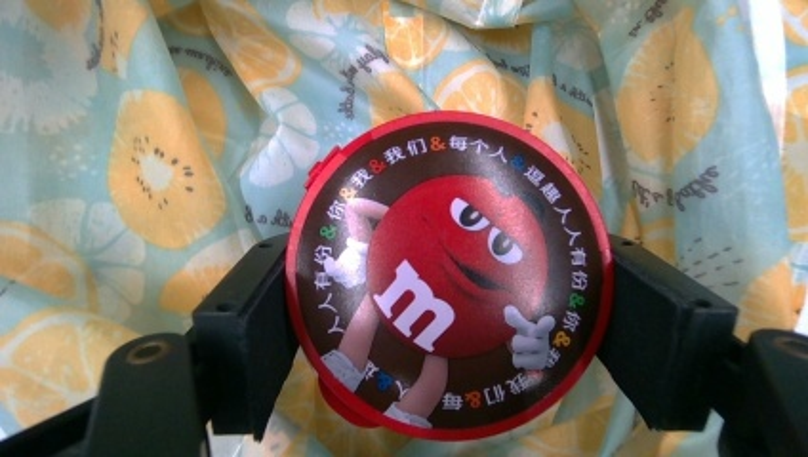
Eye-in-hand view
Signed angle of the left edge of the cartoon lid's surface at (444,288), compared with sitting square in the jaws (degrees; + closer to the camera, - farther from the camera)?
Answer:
0
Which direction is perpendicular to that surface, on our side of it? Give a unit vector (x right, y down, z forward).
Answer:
[0.00, 0.01, -1.00]
